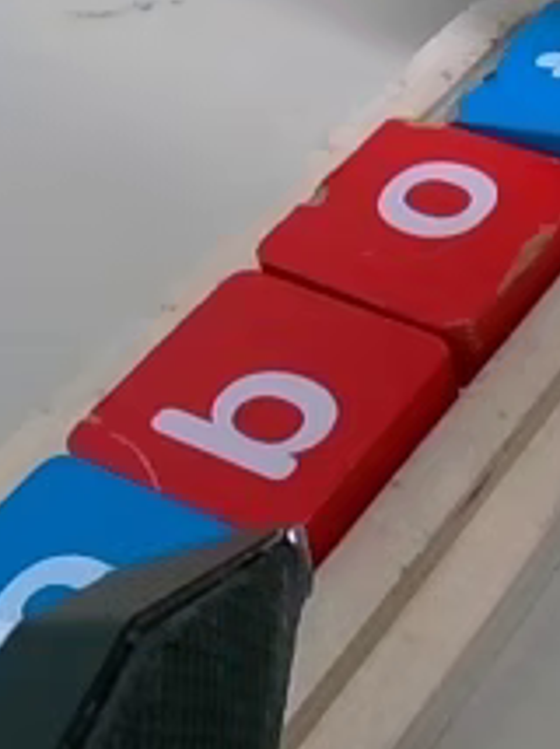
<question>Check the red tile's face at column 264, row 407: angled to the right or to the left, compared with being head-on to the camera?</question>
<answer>left</answer>
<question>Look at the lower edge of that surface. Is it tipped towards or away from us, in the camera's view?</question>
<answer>towards</answer>
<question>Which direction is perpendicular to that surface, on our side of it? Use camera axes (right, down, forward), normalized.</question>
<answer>(-0.16, -0.72, -0.68)</answer>
